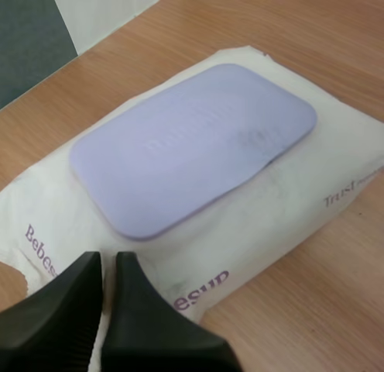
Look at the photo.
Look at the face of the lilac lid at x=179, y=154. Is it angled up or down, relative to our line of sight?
up
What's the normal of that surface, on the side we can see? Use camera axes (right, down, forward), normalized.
x=0.00, y=-0.49, z=-0.87
